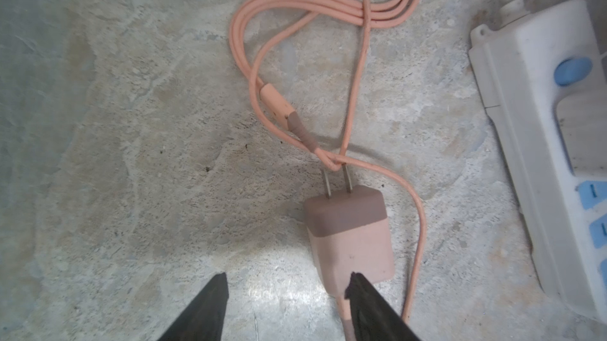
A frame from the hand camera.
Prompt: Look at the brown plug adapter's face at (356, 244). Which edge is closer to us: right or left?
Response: left

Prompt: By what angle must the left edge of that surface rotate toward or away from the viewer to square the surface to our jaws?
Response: turn it away from the viewer by 8°

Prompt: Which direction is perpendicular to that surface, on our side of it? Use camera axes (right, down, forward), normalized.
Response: [0.21, 0.07, -0.98]

